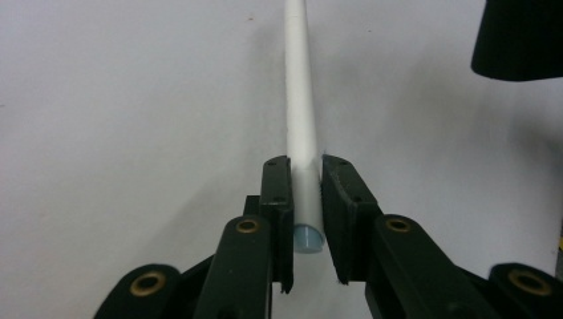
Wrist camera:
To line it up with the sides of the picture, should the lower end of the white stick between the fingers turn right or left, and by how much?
Turn it left by 4°.
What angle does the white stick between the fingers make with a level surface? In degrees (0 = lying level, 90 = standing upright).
0°.
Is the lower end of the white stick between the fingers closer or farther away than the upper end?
Closer.
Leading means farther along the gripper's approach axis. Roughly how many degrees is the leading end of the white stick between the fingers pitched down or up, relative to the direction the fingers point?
Up by 44°.
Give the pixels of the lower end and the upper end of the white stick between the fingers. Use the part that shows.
<309, 252> and <293, 0>
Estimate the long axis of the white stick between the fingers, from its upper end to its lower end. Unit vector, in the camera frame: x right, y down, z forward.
x=0.02, y=0.88, z=-0.48
